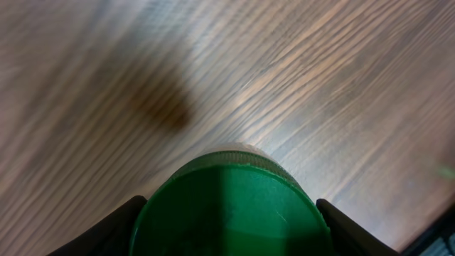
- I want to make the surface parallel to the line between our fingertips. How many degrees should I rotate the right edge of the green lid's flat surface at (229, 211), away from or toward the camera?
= 0 degrees
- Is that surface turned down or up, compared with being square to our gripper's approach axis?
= up
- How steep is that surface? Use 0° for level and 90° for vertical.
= 22 degrees
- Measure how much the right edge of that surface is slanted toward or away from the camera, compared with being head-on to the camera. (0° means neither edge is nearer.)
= 0 degrees
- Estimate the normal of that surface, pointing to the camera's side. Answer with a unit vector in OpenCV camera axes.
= x=0.00, y=0.04, z=-1.00
